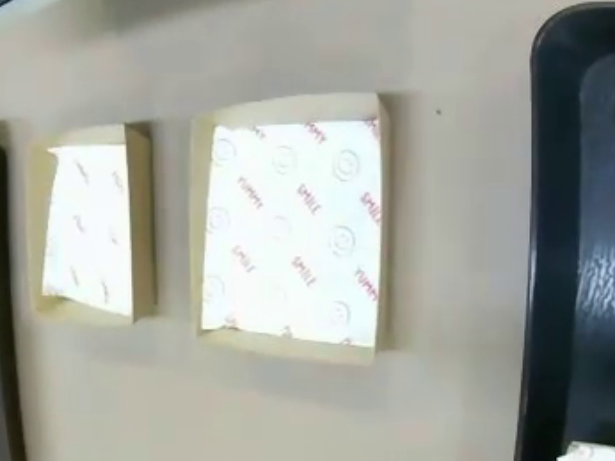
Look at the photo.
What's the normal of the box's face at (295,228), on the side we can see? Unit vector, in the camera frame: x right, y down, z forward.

[-0.54, 0.02, -0.84]

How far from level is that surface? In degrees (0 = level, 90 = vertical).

1 deg.

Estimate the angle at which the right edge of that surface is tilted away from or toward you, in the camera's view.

34 deg toward me.

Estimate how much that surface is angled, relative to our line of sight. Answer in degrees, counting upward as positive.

-1

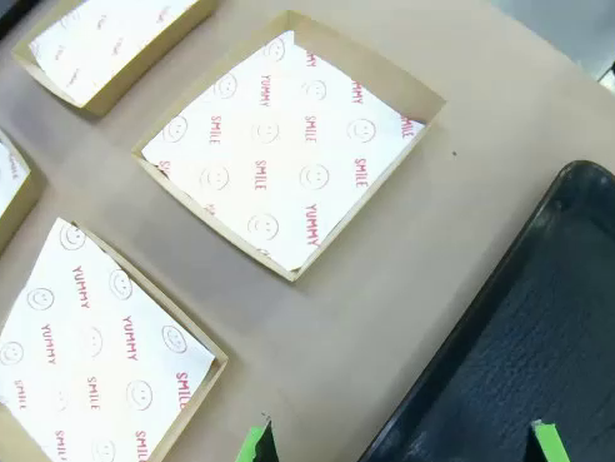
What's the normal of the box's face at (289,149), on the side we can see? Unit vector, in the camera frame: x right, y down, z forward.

[-0.04, -0.33, -0.94]

